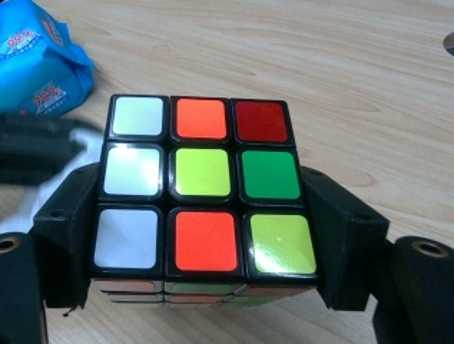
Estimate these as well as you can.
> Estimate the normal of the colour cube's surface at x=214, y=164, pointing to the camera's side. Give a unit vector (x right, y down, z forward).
(0.21, -0.46, -0.86)
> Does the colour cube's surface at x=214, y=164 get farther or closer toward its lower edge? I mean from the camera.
Closer.
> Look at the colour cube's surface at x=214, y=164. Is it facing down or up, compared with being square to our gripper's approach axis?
Up.
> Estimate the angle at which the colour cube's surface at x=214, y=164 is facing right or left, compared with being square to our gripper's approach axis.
Right by 2 degrees.
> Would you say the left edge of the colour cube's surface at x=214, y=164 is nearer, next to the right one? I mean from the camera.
Yep.
